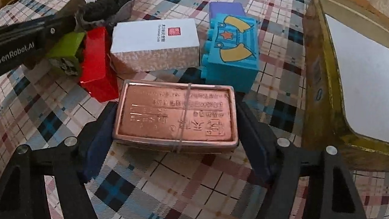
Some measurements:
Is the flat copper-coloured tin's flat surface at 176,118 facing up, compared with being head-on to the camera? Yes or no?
Yes.
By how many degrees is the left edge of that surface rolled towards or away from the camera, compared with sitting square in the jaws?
0°.
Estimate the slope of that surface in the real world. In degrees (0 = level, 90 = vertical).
4°.
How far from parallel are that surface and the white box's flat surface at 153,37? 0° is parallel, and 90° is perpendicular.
4°.
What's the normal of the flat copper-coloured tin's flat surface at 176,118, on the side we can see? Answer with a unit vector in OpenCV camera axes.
[0.09, -0.42, -0.91]
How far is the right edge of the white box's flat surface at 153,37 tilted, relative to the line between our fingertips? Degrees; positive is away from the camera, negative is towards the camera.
-4
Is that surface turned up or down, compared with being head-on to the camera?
Up.
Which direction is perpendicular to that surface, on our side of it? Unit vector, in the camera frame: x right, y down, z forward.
[0.03, -0.40, -0.92]
